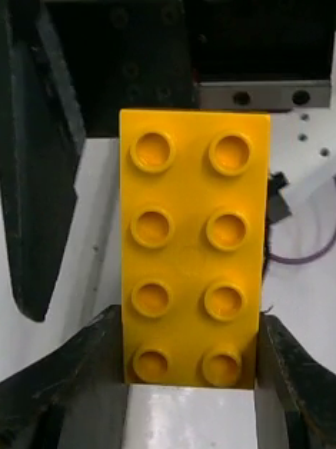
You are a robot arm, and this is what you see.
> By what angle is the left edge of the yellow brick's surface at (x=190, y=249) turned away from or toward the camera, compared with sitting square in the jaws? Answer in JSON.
{"direction": "none", "degrees": 0}
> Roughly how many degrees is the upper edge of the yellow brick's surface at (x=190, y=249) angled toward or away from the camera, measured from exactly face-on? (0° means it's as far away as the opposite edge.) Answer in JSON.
{"direction": "toward", "degrees": 11}
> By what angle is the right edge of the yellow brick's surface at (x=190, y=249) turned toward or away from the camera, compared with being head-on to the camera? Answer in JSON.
{"direction": "toward", "degrees": 3}
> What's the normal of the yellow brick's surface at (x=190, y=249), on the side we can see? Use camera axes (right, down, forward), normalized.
[-0.09, 0.15, -0.99]
